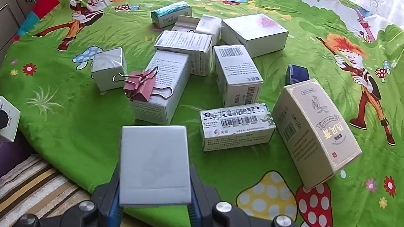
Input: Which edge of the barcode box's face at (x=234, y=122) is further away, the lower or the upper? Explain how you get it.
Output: Normal (right, down, forward): (0.02, -0.62, -0.79)
Result: the upper edge
